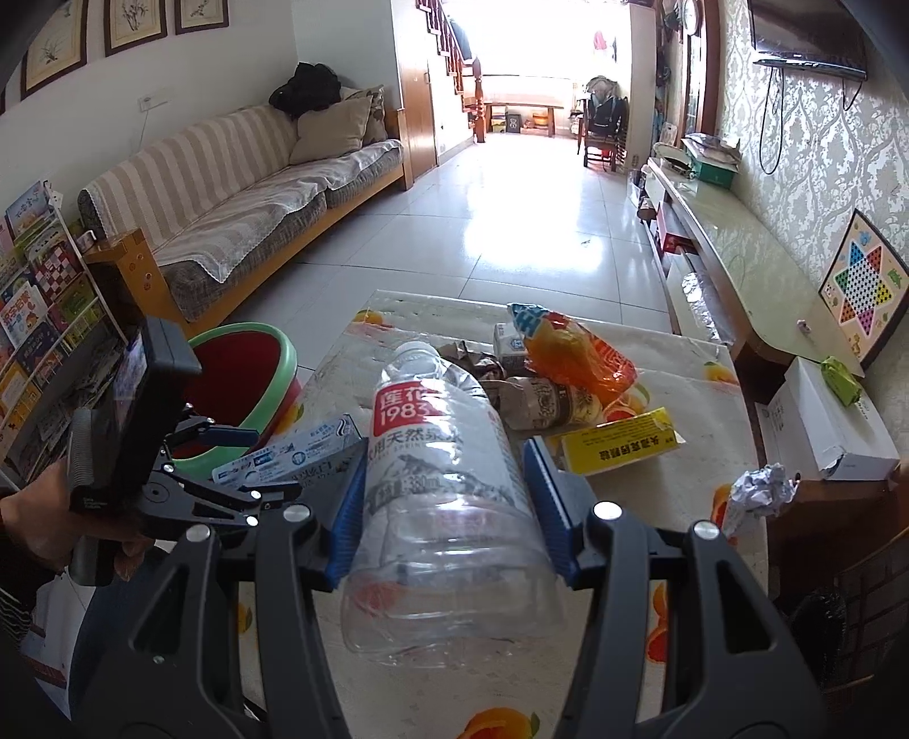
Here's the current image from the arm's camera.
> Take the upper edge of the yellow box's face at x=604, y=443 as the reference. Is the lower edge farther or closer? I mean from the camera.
Closer.
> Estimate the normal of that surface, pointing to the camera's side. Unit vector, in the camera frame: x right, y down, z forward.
[-0.07, -0.48, -0.87]
